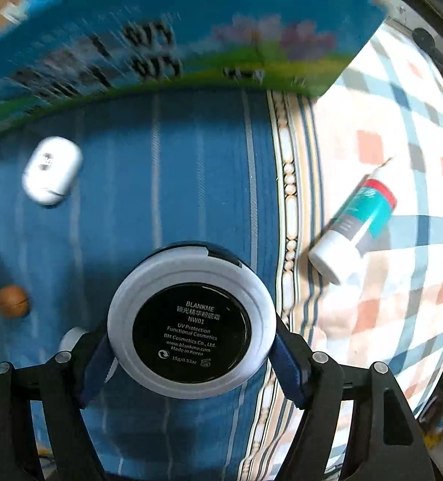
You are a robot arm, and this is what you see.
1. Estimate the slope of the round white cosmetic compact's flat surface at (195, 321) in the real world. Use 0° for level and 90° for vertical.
2°
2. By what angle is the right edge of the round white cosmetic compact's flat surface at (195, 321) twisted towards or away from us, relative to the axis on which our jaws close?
towards by 3°
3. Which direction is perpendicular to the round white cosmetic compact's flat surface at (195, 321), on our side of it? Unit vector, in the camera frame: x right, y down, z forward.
[0.08, 0.03, -1.00]
